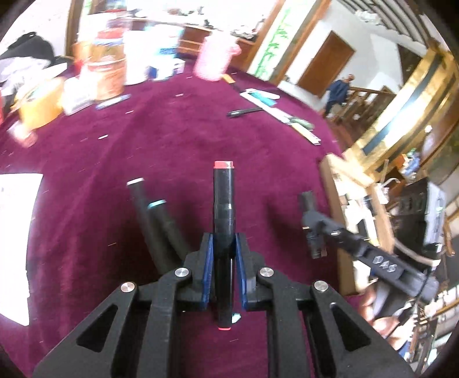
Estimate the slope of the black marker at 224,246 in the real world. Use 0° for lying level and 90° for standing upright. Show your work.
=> Ends: lower 224,329; upper 223,161
Axis, upper to lower (right, down, forward): x=0.01, y=0.99, z=-0.16
Up: x=0.38, y=-0.53, z=-0.76
Result: 24°.
